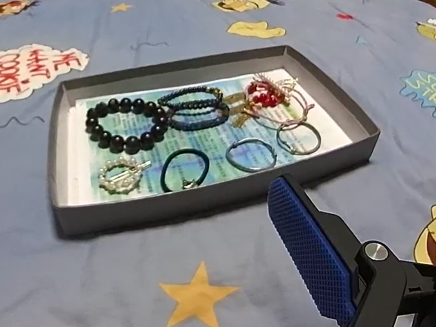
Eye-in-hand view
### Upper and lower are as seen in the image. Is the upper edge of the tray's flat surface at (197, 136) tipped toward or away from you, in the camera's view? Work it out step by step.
Normal (right, down, forward): (0.07, -0.69, -0.72)
Result: Away from me.

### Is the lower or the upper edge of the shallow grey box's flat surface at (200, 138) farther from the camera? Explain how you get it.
Normal (right, down, forward): (0.07, -0.70, -0.71)
Result: The upper edge.

